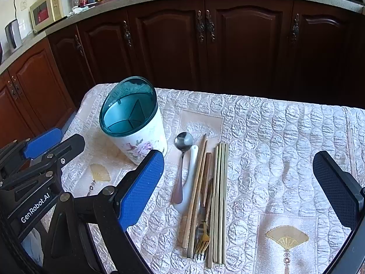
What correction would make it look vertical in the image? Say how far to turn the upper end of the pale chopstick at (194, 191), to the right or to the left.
turn it left by 10°
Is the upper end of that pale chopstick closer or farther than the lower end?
farther
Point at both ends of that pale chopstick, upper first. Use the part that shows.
(205, 134) and (184, 248)
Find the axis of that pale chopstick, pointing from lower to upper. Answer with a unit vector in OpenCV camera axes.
[0.25, -0.76, 0.60]
